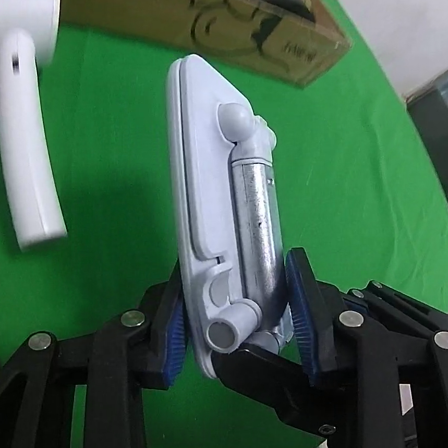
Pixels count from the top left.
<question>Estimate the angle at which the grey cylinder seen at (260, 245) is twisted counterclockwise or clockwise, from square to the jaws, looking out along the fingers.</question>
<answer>9° counterclockwise</answer>
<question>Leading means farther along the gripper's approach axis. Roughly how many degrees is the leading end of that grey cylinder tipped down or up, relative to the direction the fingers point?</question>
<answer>66° up</answer>
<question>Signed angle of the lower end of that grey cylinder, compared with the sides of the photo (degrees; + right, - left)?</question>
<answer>8</answer>
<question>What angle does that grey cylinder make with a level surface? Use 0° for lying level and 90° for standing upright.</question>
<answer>14°</answer>
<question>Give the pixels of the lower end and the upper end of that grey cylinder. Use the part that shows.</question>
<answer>(272, 330) and (249, 160)</answer>
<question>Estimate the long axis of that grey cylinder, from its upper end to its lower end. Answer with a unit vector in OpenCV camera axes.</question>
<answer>x=0.13, y=0.99, z=0.00</answer>
